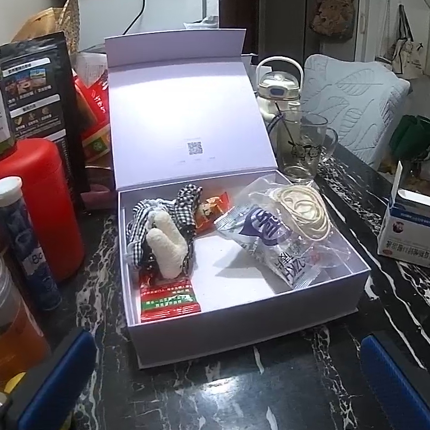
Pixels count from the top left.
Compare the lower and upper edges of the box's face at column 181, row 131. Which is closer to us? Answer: Lower
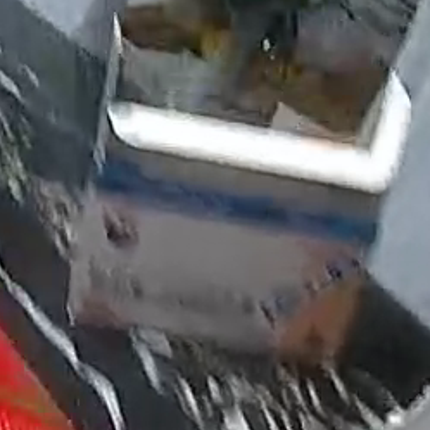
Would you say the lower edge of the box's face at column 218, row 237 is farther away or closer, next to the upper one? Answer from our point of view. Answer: Farther away
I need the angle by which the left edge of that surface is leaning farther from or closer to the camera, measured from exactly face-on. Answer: 4 degrees closer
